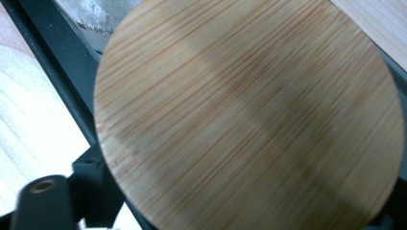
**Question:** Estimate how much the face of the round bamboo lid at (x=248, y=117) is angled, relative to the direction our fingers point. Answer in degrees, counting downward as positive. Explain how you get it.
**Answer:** Normal (right, down, forward): x=0.09, y=-0.27, z=-0.96
Fingers: x=-0.01, y=-0.29, z=0.96
Result: -33

